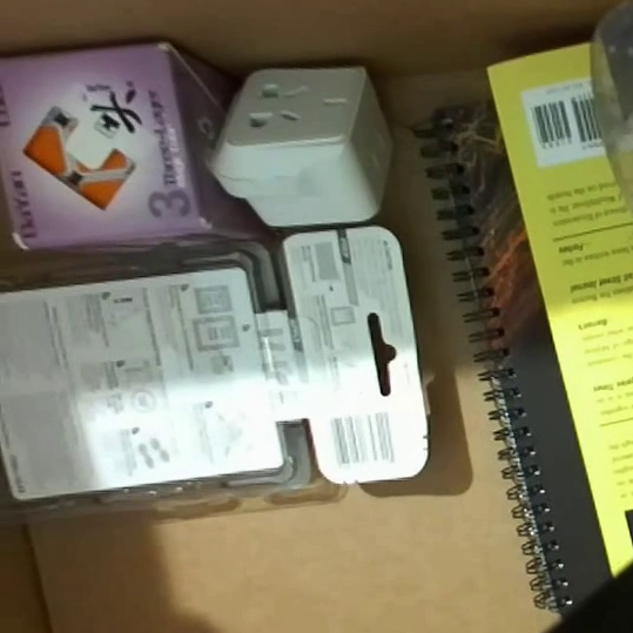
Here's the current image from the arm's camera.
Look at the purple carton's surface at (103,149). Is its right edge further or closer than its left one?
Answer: Closer.
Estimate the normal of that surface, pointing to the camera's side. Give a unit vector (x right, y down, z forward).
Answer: x=-0.38, y=0.05, z=-0.92
